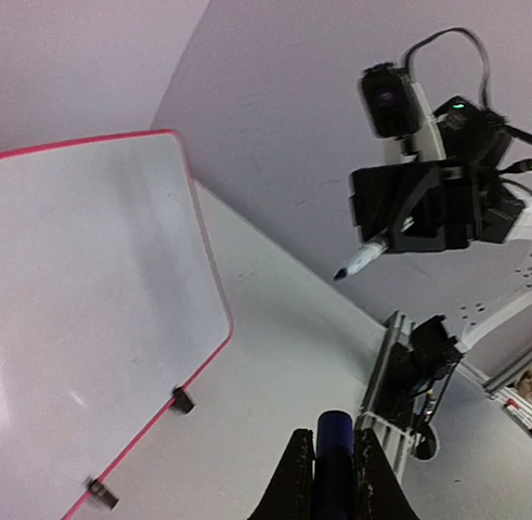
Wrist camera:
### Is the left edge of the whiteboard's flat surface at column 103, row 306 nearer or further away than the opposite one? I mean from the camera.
Nearer

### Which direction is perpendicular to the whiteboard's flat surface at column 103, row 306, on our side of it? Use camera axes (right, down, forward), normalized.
x=0.88, y=-0.09, z=-0.48

